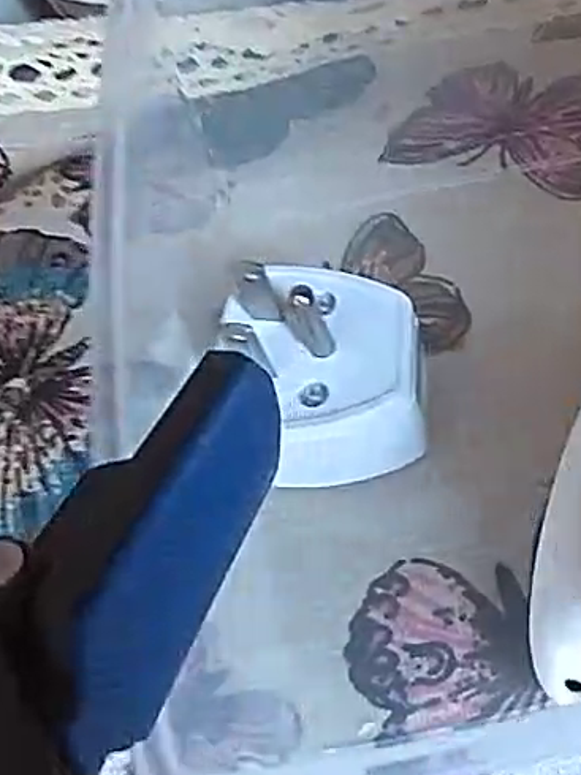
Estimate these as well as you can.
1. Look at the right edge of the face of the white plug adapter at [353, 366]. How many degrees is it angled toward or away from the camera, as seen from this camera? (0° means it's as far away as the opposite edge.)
1° toward the camera.
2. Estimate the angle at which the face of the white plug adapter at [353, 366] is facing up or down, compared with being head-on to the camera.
23° up.
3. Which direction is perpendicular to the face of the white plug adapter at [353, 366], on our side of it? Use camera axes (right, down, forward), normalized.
x=-0.07, y=-0.37, z=-0.93
